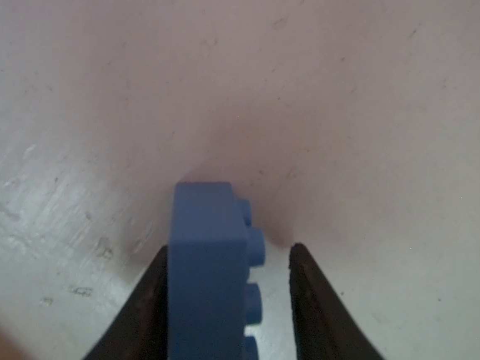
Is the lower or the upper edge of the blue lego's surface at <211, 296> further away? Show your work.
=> Normal (right, down, forward): (0.18, 0.30, -0.94)
Result: The lower edge.
